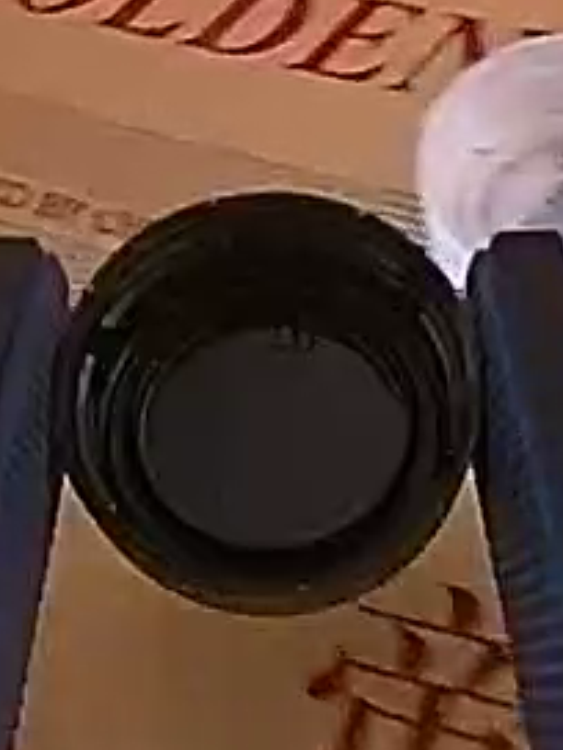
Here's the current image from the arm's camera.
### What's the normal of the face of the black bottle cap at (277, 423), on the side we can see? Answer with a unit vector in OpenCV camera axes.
(-0.18, -0.03, -0.98)

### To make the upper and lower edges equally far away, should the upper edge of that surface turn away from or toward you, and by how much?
0°.

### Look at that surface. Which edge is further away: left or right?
Left.

